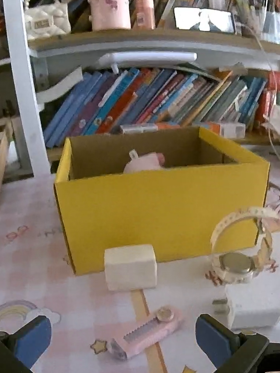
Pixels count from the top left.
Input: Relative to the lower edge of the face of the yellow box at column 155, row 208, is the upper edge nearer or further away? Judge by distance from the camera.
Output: nearer
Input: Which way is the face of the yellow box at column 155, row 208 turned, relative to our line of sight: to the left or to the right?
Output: to the right
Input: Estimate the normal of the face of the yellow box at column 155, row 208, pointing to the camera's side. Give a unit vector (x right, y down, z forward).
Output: (0.18, 0.39, -0.90)
